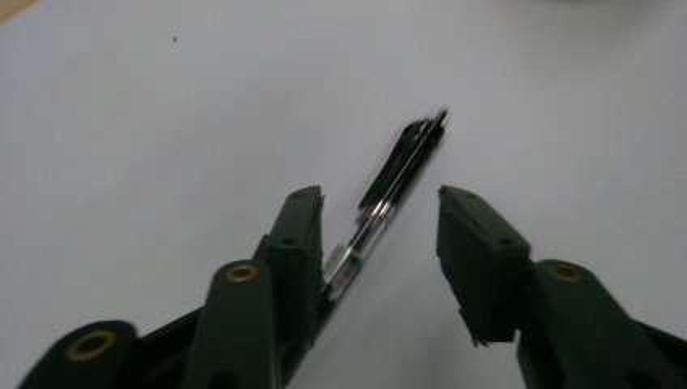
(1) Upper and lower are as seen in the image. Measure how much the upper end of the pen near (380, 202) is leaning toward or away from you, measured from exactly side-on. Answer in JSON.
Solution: {"direction": "away", "degrees": 18}
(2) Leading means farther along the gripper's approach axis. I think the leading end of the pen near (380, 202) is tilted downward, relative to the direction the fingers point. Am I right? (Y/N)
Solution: N
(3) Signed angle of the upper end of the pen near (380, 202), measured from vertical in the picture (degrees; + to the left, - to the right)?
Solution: -31
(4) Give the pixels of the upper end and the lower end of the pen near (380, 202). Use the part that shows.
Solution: (439, 106) and (322, 297)
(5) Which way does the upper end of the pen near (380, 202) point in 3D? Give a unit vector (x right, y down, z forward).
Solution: x=0.53, y=-0.81, z=0.25
